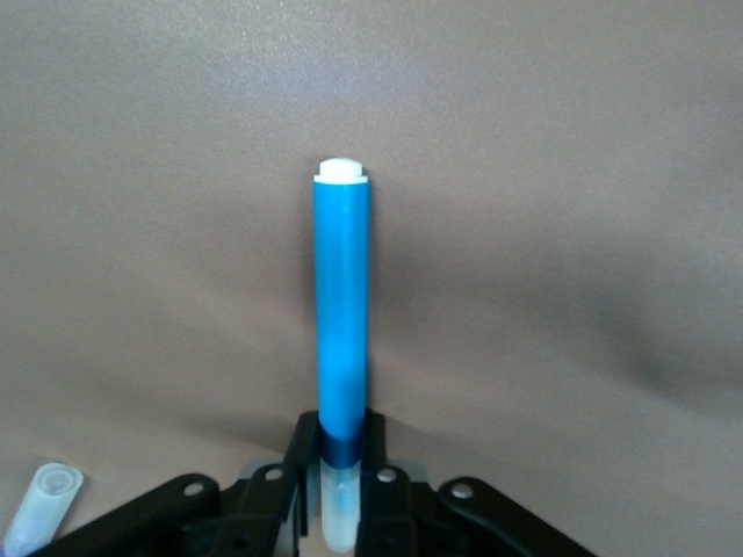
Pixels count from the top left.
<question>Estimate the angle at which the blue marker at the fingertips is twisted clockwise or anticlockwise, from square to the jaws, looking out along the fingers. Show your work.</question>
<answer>Ends: lower (340, 551); upper (343, 159)
Axis, upper to lower (right, down, forward): [-0.03, 0.95, 0.30]
Fingers: [0.00, -0.11, 0.99]
Result: Clockwise by 2°.</answer>
